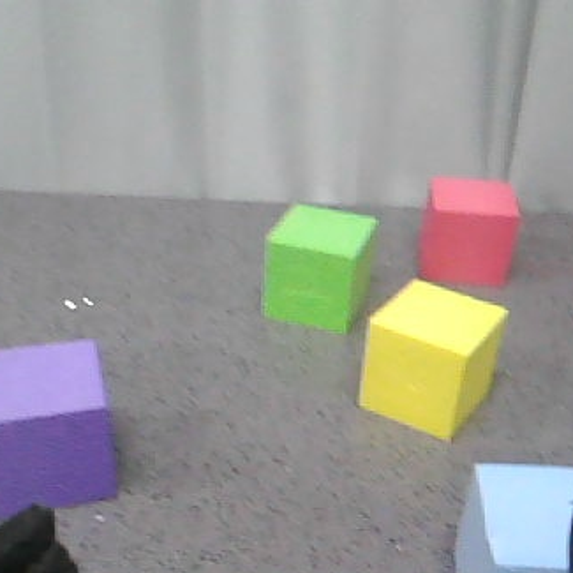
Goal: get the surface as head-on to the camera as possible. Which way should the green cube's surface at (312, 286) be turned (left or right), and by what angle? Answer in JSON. {"turn": "right", "degrees": 20}
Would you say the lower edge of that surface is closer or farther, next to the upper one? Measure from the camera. farther
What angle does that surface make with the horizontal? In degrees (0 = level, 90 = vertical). 89 degrees
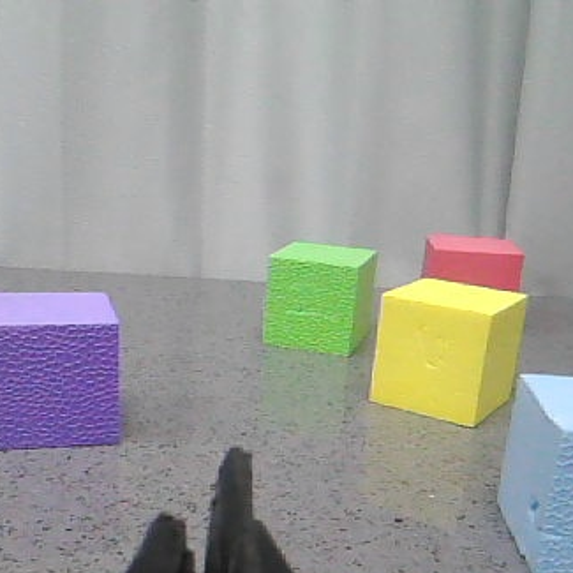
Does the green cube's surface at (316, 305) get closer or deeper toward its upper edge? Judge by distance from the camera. closer
